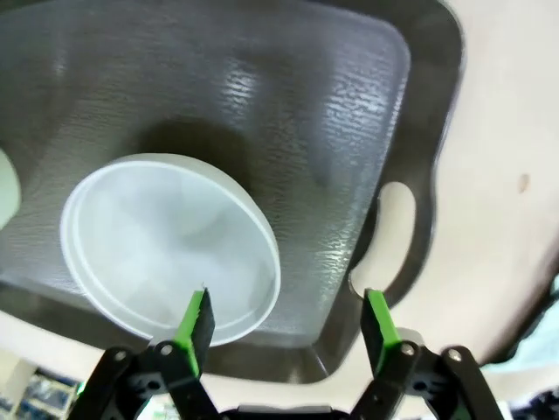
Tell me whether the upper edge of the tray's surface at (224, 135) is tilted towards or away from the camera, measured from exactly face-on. Towards the camera.
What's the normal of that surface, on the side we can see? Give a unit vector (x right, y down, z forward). (-0.01, 0.49, -0.87)
